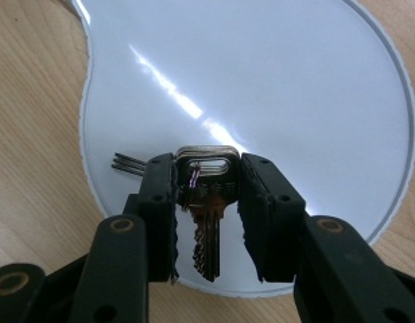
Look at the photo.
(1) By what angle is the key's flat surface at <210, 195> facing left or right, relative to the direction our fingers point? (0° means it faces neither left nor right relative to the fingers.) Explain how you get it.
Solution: Normal (right, down, forward): [0.15, -0.04, -0.99]
Fingers: [-0.08, -0.31, 0.95]
Result: right by 3°
